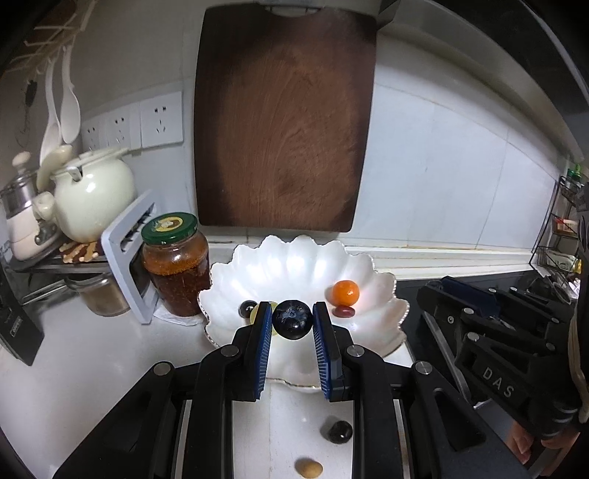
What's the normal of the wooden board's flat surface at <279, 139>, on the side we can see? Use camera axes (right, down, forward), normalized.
(0.04, 0.49, -0.87)
